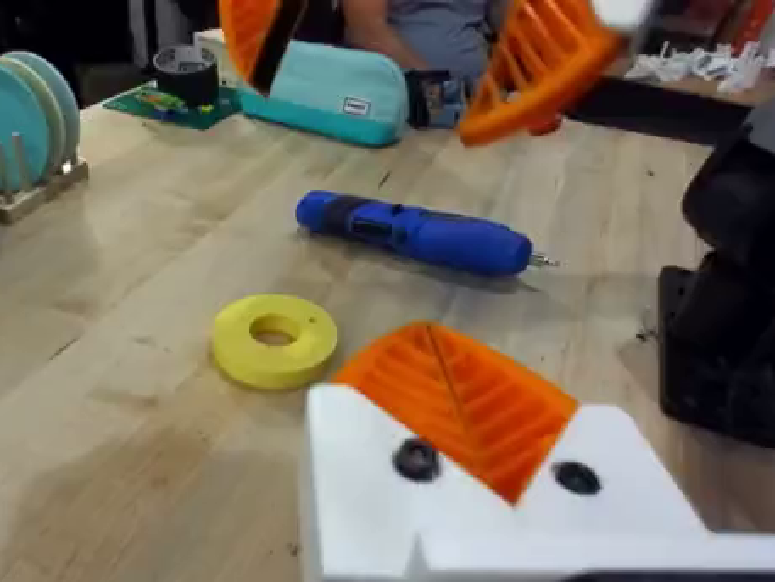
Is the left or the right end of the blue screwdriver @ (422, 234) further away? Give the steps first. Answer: Ends: right (556, 265); left (298, 205)
Axis, left to right (right, down, forward): x=0.95, y=0.26, z=-0.19
Result: the left end
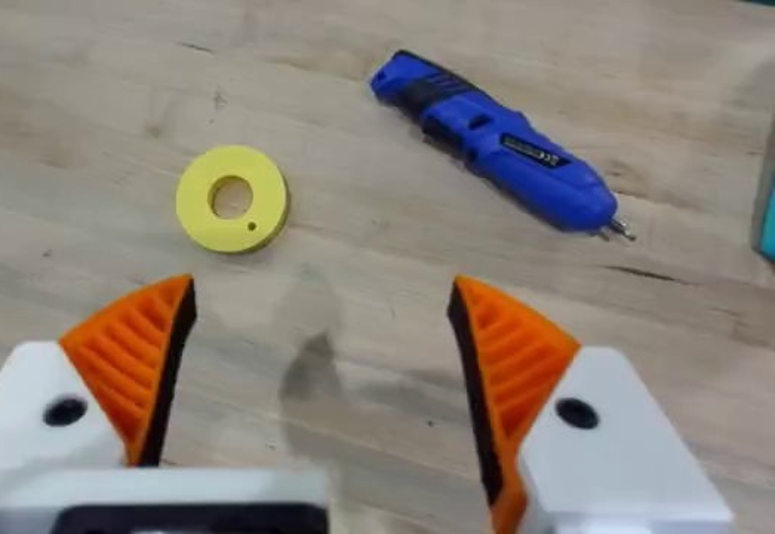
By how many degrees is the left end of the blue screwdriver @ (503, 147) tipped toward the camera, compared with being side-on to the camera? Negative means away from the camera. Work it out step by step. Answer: Ends: left (387, 57); right (628, 244)
Axis, right to left (right, down, forward): x=-0.74, y=-0.67, z=0.11
Result: -6
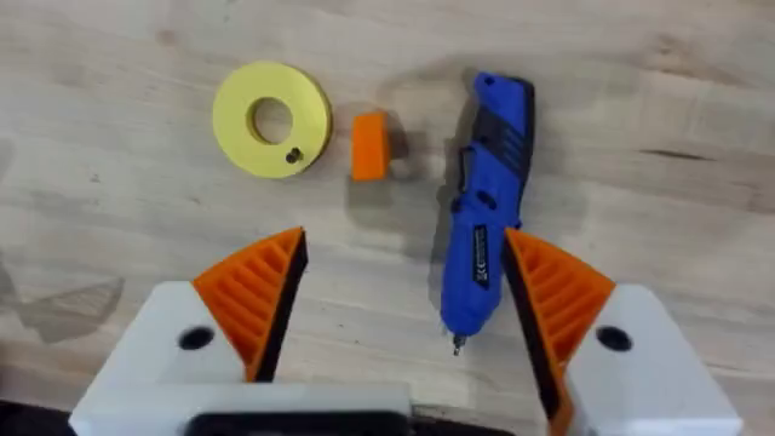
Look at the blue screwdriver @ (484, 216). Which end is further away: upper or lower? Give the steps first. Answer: Ends: upper (513, 76); lower (456, 354)
Axis, lower to upper (right, down, forward): x=0.16, y=-0.97, z=-0.21
Result: the lower end
